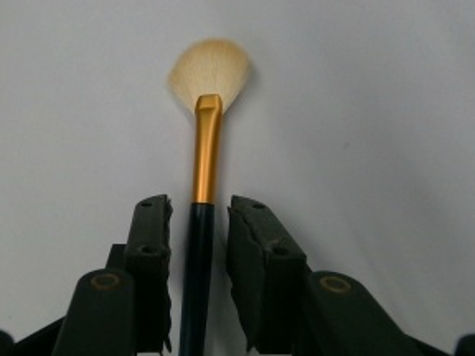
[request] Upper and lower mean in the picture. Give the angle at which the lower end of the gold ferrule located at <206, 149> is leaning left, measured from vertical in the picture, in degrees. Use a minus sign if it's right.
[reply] 4
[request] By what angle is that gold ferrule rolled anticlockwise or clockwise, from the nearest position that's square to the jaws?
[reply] 5 deg clockwise
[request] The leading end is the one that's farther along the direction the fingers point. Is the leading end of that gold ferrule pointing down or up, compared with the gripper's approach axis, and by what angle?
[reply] 65 deg up
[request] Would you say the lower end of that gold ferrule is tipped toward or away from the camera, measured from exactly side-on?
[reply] toward the camera
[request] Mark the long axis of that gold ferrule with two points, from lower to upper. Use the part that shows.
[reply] <202, 203> and <210, 94>
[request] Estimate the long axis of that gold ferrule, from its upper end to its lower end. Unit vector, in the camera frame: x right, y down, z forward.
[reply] [-0.05, 0.98, -0.19]
